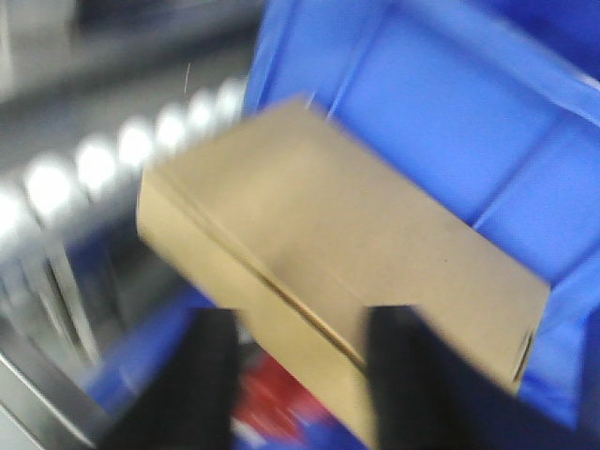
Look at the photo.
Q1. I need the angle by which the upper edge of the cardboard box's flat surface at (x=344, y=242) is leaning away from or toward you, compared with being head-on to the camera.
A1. 39° away

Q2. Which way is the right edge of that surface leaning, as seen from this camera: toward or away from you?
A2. away

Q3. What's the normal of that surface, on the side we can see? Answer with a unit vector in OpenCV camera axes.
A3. x=0.31, y=-0.61, z=-0.73

